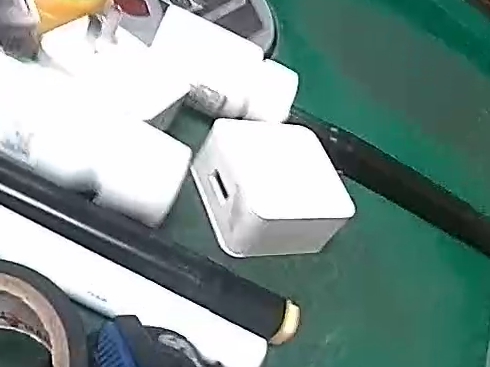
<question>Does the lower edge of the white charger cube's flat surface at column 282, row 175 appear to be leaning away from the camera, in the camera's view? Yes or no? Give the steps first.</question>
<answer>Normal (right, down, forward): (0.45, -0.63, -0.63)
Result: No</answer>
